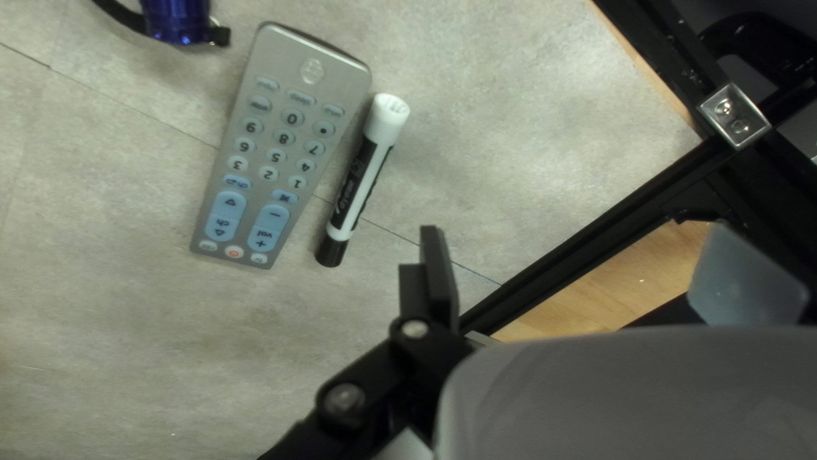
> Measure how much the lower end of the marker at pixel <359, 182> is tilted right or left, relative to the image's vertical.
Left by 22°.
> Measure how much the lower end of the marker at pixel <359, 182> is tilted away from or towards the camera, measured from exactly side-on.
Away from the camera by 40°.
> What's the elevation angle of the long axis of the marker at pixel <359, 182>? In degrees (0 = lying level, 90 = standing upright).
1°.
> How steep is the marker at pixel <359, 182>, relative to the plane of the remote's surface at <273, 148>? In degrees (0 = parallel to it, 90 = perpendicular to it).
2°.
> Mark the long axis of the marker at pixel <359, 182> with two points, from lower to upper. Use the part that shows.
<325, 266> and <395, 96>
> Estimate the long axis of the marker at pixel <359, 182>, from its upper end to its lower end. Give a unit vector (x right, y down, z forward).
(-0.37, 0.65, 0.66)
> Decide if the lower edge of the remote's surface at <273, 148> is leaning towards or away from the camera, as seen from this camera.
Away from the camera.
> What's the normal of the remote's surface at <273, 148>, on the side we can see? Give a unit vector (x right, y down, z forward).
(0.05, 0.75, -0.66)
